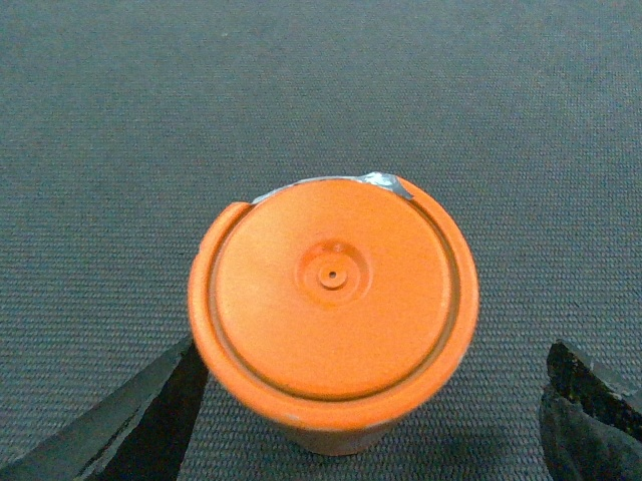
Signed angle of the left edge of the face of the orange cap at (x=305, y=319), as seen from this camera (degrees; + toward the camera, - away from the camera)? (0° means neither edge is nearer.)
-5
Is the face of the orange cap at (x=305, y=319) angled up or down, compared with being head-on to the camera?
Up
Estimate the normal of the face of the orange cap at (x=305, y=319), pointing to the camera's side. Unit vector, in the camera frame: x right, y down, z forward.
x=-0.05, y=-0.38, z=-0.92
